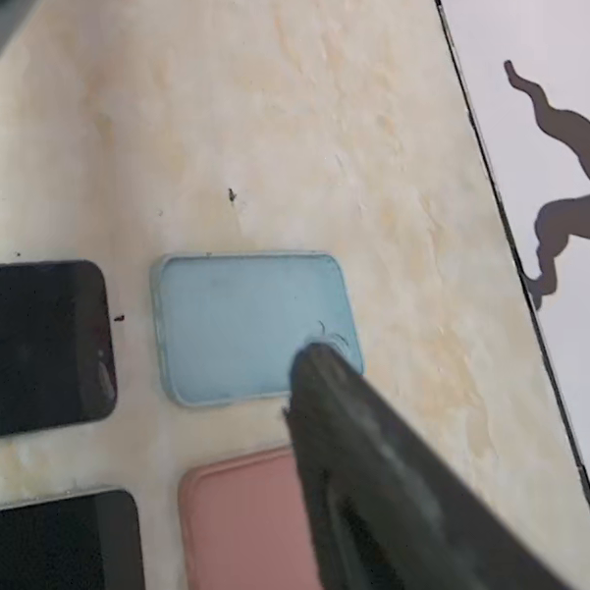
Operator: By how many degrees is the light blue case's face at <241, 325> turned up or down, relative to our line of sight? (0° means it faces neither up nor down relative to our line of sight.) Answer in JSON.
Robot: {"direction": "up", "degrees": 7}
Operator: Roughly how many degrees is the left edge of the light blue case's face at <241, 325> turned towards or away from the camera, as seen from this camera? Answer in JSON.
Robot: {"direction": "towards", "degrees": 41}
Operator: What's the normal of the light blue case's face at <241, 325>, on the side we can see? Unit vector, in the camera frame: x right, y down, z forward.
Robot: (0.70, -0.13, -0.70)
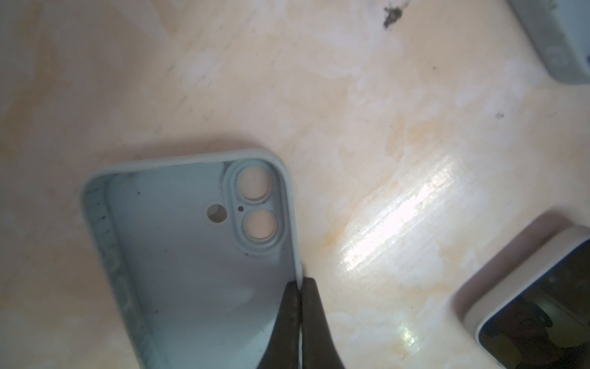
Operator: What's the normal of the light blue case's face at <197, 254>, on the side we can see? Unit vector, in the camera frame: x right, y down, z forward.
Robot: (0.03, 0.26, -0.97)
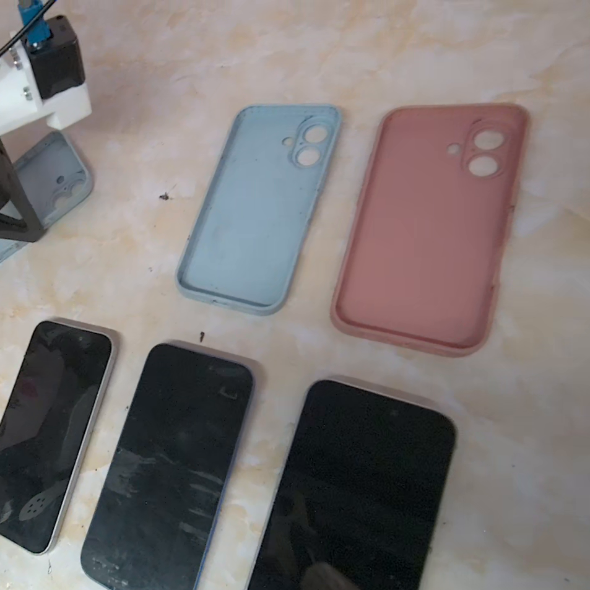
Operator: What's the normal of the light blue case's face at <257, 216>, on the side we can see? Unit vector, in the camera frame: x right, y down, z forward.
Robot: (0.02, -0.44, -0.90)
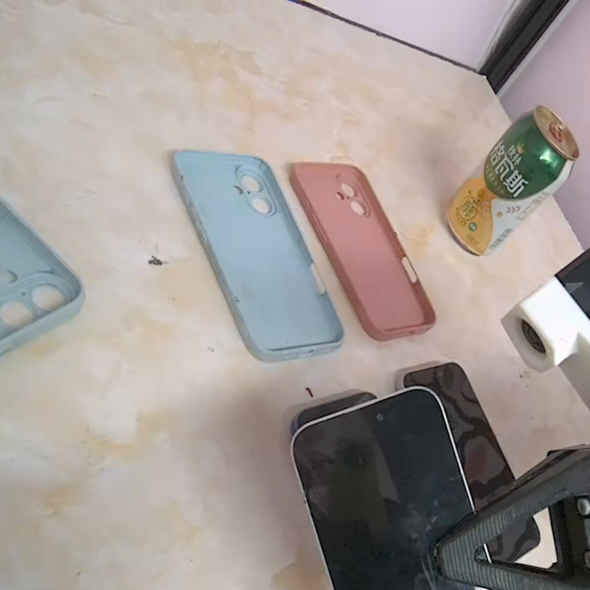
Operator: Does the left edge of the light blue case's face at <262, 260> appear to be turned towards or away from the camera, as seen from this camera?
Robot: Towards.
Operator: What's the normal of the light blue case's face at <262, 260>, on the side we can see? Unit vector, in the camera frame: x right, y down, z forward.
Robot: (0.44, -0.59, -0.68)
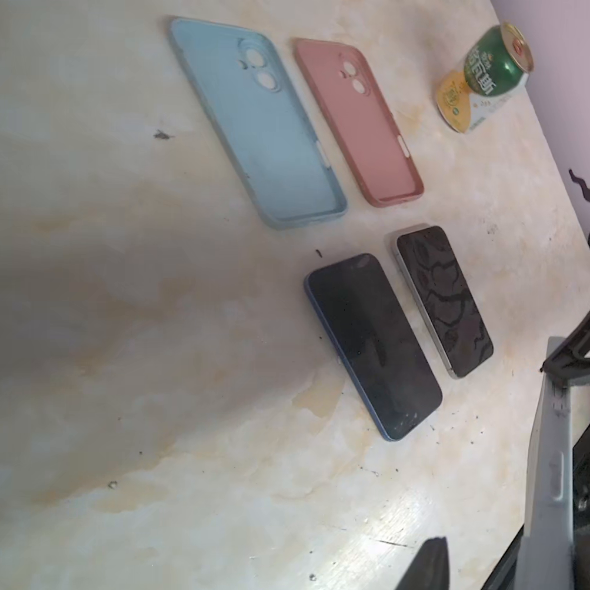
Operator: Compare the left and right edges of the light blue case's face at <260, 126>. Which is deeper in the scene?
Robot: Right.
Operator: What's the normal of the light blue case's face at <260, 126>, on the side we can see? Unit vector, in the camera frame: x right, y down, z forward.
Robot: (0.38, -0.32, -0.87)
